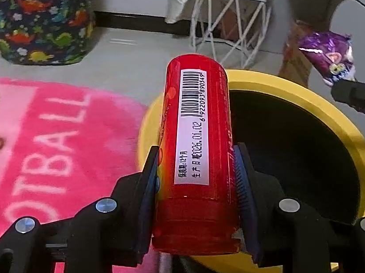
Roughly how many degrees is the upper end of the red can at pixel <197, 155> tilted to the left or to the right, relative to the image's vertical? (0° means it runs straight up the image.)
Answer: 0 degrees
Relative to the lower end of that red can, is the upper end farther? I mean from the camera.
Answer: Yes
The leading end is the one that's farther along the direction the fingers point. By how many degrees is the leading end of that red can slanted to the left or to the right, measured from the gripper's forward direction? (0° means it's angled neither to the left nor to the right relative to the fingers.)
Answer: To the right by 1 degree
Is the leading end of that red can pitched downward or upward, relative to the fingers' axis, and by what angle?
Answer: Upward by 37 degrees
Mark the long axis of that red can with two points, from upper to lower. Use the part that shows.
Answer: <197, 54> and <196, 255>
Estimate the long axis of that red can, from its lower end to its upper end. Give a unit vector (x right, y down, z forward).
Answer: [0.04, -0.88, 0.47]
